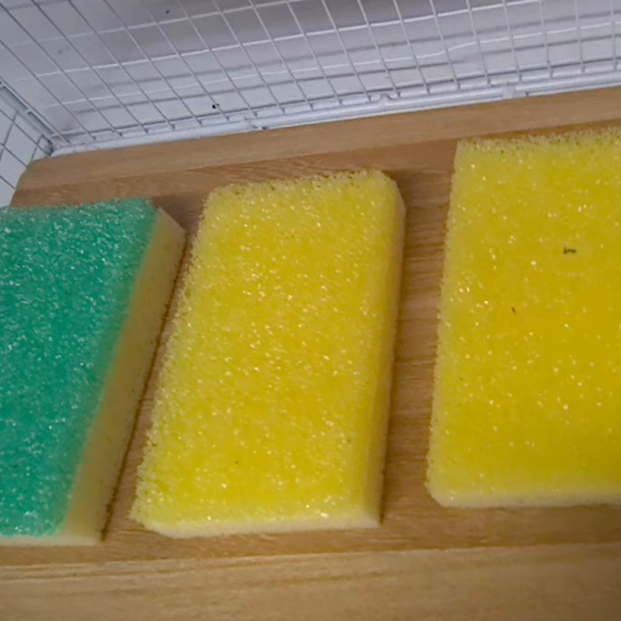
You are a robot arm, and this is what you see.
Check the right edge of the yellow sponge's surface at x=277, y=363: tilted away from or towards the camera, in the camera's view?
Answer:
towards
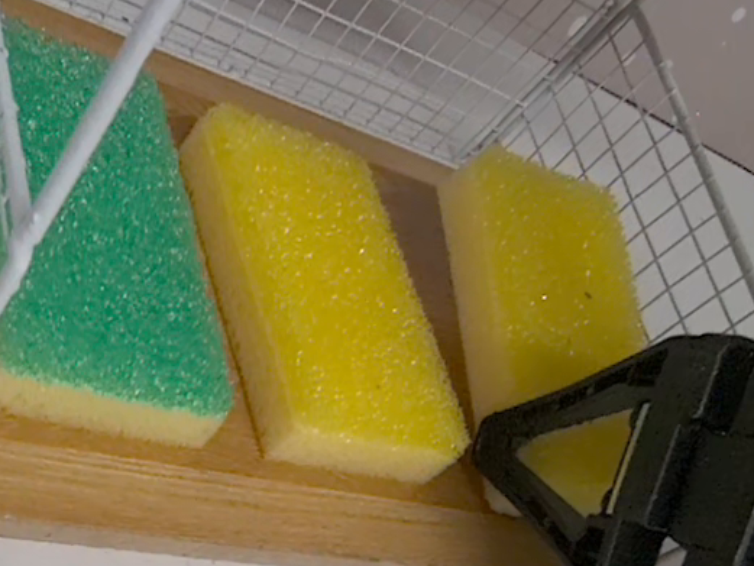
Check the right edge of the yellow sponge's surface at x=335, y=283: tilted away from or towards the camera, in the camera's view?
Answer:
away
